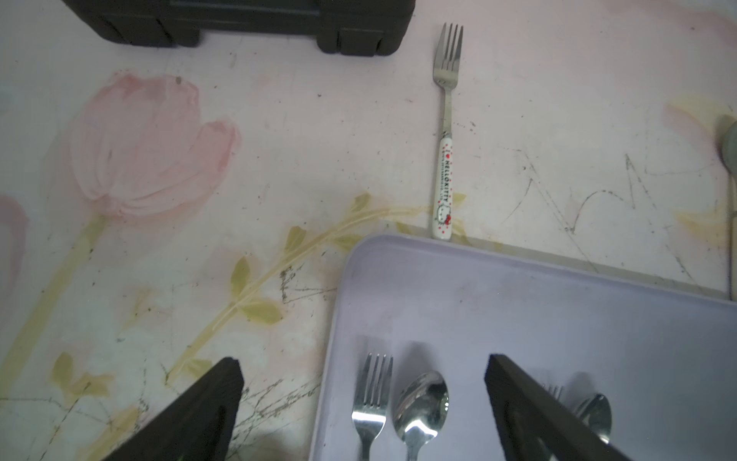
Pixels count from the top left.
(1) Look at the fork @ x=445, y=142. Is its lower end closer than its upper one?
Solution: Yes
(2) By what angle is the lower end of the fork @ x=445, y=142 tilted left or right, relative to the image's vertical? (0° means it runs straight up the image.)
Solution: 2 degrees left
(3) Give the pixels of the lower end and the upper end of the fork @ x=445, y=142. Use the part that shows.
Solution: x=442, y=240 and x=448, y=23
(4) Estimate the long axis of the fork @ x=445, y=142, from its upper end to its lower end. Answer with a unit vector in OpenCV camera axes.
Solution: (-0.11, 0.96, -0.25)
